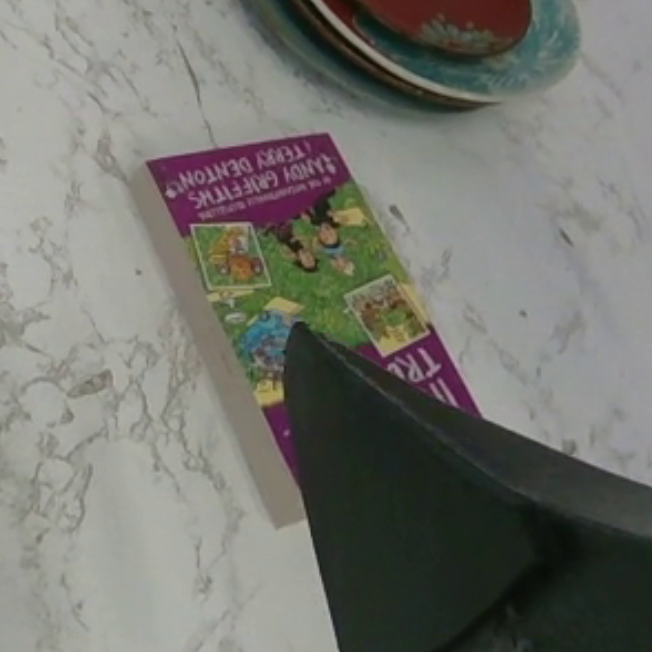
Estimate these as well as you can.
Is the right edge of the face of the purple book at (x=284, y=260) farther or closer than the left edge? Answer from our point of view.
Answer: farther
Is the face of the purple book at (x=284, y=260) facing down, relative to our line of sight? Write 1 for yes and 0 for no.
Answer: 0
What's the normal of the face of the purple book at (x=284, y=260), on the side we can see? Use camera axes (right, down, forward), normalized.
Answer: [0.53, -0.40, -0.75]
